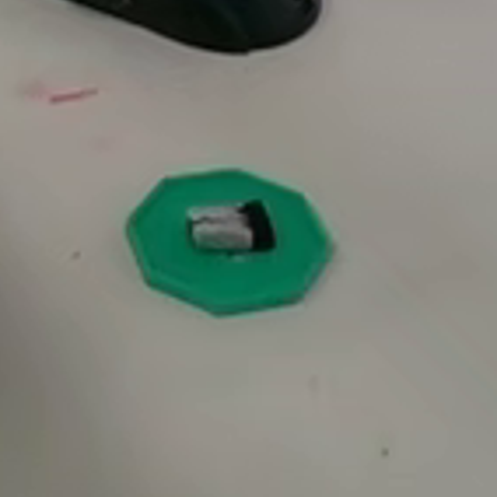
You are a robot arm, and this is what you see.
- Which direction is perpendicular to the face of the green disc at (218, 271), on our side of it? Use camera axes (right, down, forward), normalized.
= [0.10, -0.74, -0.67]
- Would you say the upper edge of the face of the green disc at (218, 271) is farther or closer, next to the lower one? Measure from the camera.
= Farther.
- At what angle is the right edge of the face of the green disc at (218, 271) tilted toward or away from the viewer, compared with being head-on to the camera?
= 7° away.
